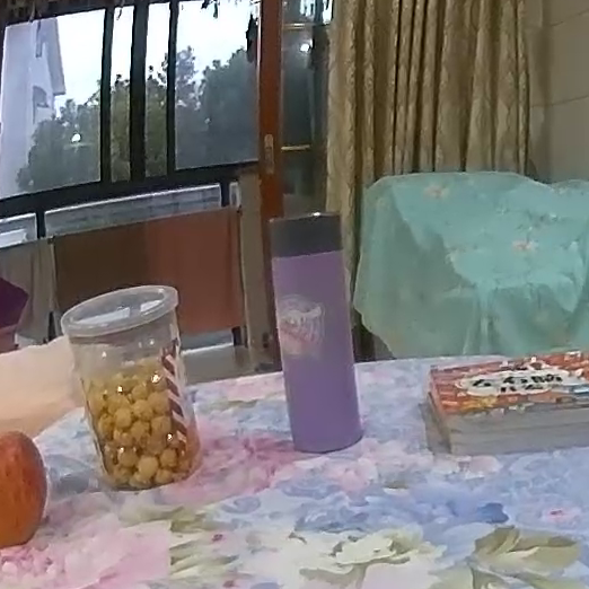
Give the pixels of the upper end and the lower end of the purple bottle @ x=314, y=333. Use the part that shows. x=304, y=215 and x=330, y=451
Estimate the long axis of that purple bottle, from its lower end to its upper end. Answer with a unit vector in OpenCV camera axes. x=-0.11, y=-0.99, z=-0.09
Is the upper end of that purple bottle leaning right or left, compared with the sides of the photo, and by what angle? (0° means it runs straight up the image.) 6 deg left.
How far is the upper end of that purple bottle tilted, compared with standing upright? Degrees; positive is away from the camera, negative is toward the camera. 1
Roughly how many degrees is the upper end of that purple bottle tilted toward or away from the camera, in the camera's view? 9 deg toward.
